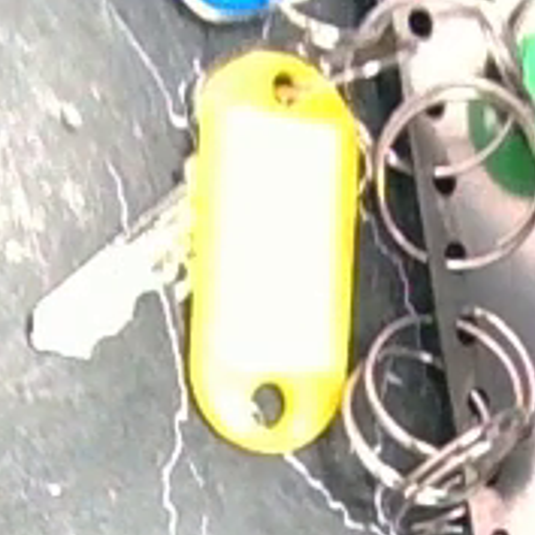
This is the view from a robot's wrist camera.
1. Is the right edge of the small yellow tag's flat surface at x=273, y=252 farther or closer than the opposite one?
Farther
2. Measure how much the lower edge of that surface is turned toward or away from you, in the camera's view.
Toward me by 10°
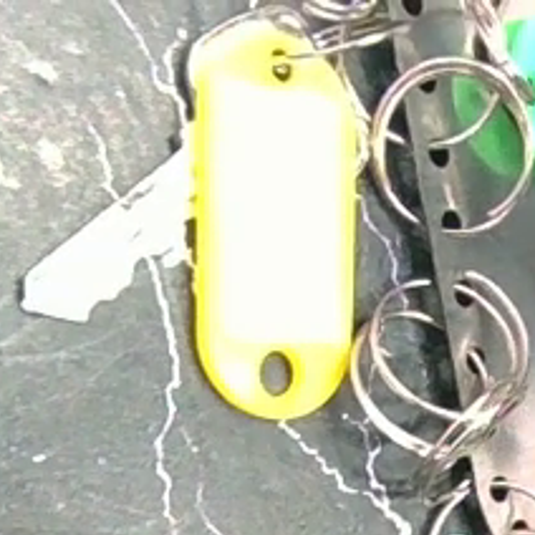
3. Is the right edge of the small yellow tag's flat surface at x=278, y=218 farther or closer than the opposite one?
Farther
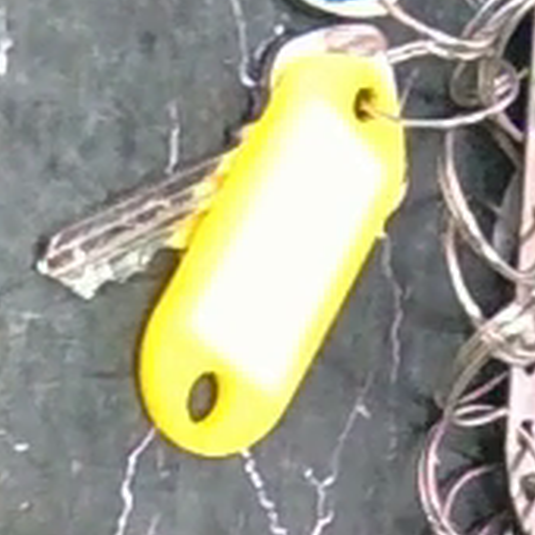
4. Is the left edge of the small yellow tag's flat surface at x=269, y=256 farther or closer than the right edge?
Closer
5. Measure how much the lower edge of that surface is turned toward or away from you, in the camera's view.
Away from me by 2°
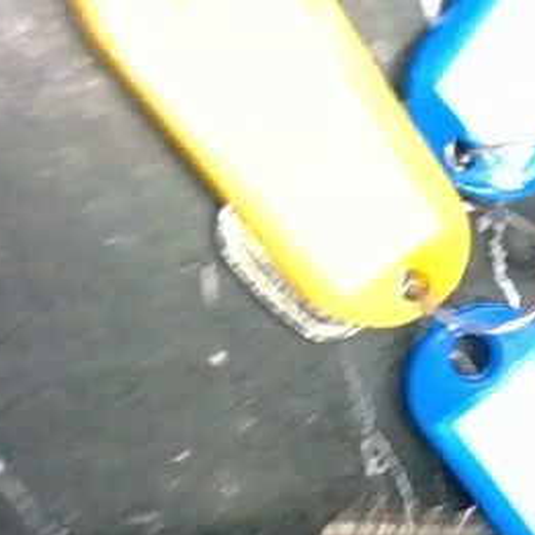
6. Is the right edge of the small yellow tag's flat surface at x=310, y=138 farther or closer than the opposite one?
Farther
